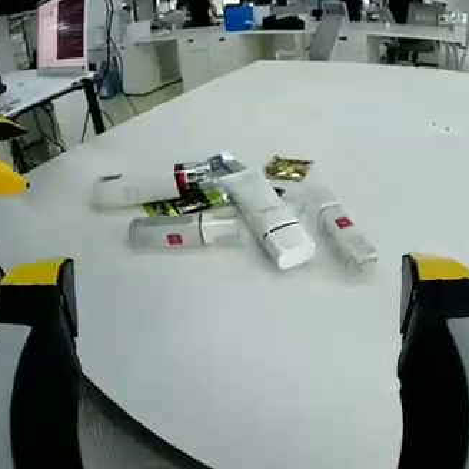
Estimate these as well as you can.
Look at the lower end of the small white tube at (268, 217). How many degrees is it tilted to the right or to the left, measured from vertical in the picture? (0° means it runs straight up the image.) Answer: right by 36°
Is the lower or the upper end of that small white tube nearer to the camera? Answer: lower
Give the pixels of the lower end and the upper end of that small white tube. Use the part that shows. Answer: (304, 264) and (234, 169)
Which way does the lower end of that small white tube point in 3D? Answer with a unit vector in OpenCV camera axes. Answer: [0.28, 0.56, -0.78]
